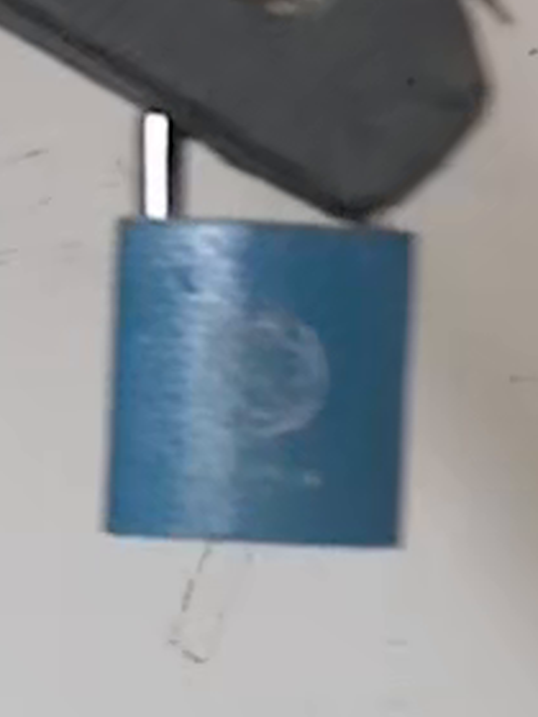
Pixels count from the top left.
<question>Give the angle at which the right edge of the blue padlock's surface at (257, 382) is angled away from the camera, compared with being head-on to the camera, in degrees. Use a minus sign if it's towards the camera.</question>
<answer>1</answer>
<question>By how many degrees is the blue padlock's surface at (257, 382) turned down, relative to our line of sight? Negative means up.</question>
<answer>0</answer>
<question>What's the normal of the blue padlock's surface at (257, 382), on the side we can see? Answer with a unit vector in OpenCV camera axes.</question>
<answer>(0.03, -0.01, -1.00)</answer>
